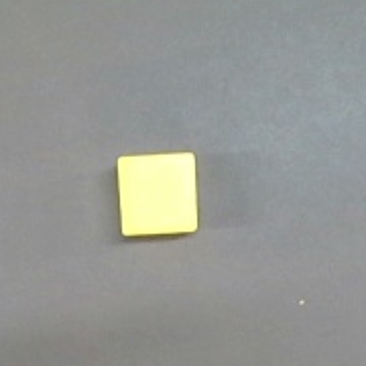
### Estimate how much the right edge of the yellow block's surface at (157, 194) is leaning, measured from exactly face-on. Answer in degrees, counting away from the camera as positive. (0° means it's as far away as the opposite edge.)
-4

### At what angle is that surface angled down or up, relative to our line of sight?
2 deg up

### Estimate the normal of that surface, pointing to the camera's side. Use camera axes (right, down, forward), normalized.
x=-0.03, y=-0.04, z=-1.00

